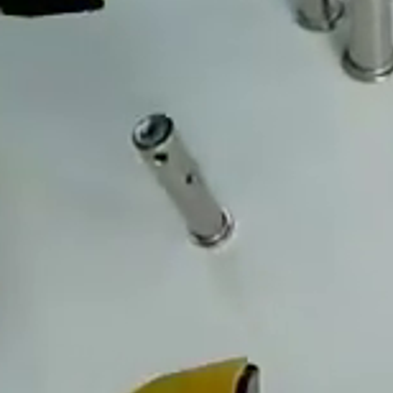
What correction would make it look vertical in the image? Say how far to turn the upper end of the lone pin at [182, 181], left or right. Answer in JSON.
{"turn": "right", "degrees": 32}
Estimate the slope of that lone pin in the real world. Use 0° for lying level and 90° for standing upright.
89 degrees.
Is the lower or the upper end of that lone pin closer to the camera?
Upper.
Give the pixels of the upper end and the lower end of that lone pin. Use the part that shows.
[144, 118] and [222, 243]
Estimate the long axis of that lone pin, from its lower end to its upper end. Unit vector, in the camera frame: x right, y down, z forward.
x=-0.31, y=-0.49, z=-0.82
